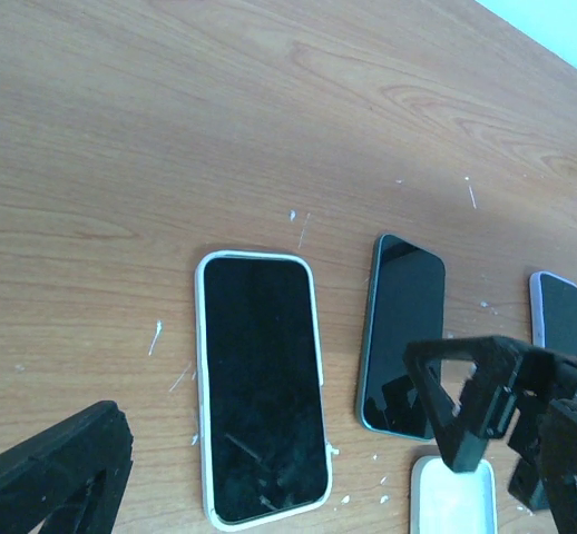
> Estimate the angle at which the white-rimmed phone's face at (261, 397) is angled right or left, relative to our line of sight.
right by 23°
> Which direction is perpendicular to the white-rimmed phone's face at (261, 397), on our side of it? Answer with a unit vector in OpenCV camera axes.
x=0.45, y=-0.26, z=-0.85
